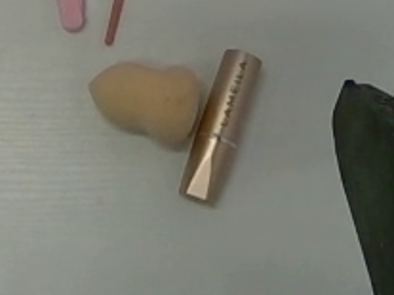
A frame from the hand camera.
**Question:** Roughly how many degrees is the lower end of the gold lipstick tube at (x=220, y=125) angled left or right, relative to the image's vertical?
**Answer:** 19° left

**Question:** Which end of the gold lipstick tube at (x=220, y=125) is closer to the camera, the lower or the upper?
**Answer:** lower

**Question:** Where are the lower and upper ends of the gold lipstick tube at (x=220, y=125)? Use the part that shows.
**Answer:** (x=194, y=199) and (x=245, y=52)

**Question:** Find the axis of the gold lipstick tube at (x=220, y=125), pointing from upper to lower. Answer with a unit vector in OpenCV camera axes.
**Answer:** x=-0.34, y=0.93, z=-0.12

